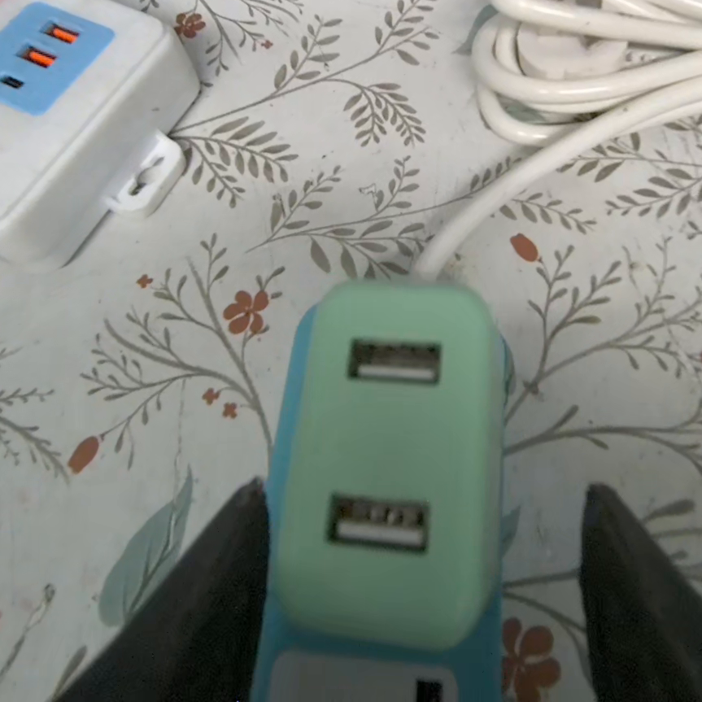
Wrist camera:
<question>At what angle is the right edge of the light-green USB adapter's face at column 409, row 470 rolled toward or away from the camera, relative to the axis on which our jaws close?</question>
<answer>7° toward.</answer>
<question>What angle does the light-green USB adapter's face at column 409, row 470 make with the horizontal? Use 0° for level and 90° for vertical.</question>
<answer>8°.</answer>
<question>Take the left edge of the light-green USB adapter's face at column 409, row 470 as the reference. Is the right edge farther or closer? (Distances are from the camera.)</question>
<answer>Closer.</answer>
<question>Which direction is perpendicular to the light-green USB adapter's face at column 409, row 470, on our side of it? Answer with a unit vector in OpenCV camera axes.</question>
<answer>(-0.25, -0.20, -0.95)</answer>
